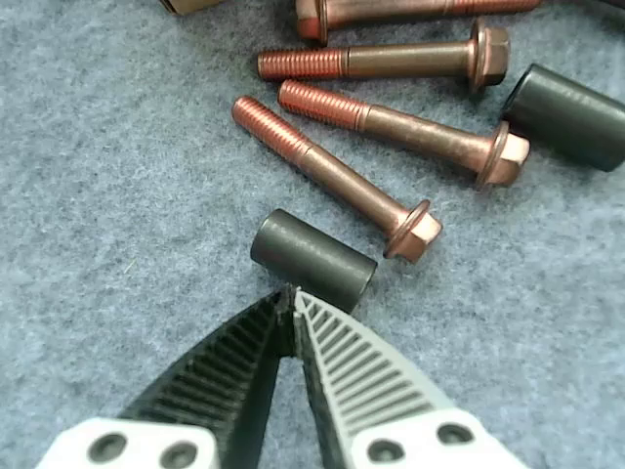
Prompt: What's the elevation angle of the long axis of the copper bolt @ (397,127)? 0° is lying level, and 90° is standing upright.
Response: 6°.

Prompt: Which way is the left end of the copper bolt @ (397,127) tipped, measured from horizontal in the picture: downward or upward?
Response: Up.

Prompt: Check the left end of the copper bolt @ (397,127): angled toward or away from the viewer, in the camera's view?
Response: Away.

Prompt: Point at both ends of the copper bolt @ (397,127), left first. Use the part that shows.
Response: (279,89) and (521,167)

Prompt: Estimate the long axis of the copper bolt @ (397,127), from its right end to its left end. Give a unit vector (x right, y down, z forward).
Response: (-0.90, -0.37, 0.25)

